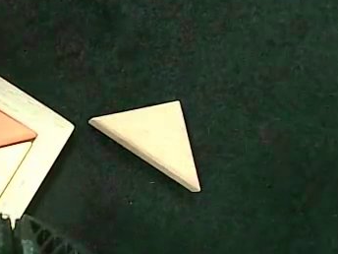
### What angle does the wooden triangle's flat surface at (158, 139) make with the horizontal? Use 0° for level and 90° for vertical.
3 degrees

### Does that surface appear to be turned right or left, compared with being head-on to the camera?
right

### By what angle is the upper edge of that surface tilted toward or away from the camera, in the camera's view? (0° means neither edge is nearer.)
away from the camera by 4 degrees

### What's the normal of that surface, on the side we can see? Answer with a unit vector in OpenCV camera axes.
(0.33, -0.10, -0.94)

